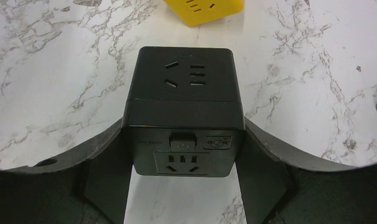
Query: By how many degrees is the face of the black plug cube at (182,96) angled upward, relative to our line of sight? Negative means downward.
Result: 35
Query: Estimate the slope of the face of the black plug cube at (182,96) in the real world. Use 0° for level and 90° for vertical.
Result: 18 degrees.
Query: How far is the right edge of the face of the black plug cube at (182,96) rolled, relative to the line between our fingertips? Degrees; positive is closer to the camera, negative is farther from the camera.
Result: -2
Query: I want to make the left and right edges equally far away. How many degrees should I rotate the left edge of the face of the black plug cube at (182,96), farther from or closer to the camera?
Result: Turn it farther from the camera by 1 degree.
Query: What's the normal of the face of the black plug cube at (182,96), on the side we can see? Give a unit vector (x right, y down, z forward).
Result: [0.03, -0.52, -0.85]
